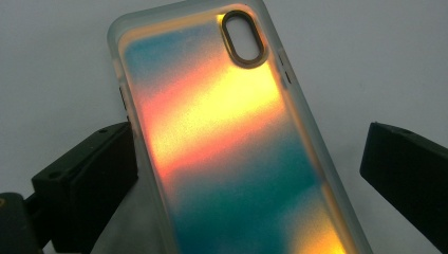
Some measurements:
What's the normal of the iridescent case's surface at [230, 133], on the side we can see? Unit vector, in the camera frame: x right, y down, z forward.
x=0.10, y=-0.24, z=-0.97
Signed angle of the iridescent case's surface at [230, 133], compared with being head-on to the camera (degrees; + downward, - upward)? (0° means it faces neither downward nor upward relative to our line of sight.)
-12
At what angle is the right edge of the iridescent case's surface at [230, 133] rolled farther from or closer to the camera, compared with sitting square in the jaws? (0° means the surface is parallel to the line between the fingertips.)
Farther by 5°
